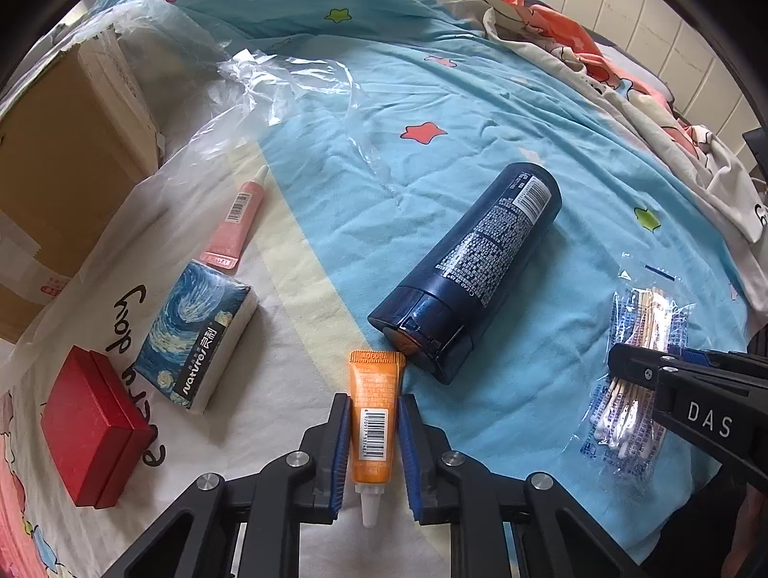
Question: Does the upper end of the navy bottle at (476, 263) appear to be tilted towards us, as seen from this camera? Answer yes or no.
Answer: no

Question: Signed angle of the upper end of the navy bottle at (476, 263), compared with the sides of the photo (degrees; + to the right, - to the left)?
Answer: 36

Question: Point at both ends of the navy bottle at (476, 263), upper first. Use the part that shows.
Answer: (542, 167) and (405, 358)

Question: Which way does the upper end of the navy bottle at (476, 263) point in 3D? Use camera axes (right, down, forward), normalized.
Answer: x=0.62, y=-0.72, z=0.32

